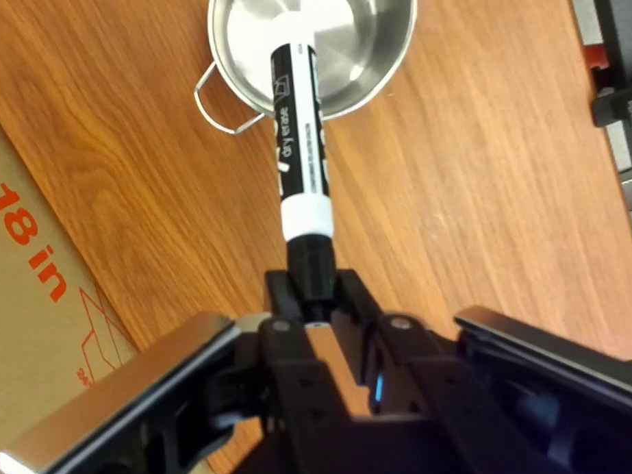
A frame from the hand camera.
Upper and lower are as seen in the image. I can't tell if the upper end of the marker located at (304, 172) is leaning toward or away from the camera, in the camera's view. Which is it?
away
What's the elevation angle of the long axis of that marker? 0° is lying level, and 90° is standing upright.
40°
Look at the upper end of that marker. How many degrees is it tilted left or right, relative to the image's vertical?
left by 5°
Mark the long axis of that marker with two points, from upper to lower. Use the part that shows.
(289, 11) and (318, 321)
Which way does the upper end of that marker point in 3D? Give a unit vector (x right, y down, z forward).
x=-0.09, y=-0.93, z=0.37
